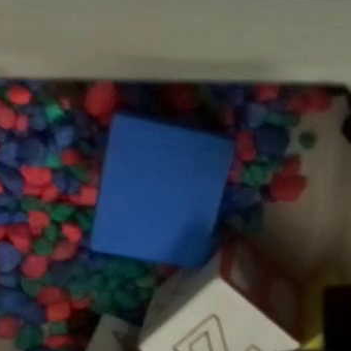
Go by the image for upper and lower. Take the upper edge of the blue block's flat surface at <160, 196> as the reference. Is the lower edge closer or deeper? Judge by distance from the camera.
Deeper

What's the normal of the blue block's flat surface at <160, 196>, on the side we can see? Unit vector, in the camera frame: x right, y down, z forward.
(-0.13, 0.34, -0.93)

